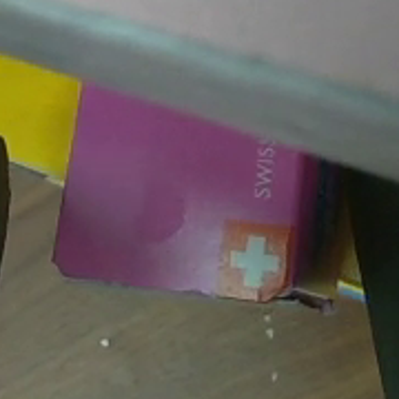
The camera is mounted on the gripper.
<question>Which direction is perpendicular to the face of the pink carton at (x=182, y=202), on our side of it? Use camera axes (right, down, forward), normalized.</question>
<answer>(-0.28, -0.10, -0.95)</answer>
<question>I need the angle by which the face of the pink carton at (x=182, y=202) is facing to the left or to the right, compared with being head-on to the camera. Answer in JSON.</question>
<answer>{"direction": "left", "degrees": 18}</answer>
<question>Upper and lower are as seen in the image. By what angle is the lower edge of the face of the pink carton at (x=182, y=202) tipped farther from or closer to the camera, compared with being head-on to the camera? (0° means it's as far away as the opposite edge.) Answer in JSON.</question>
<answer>{"direction": "closer", "degrees": 6}</answer>
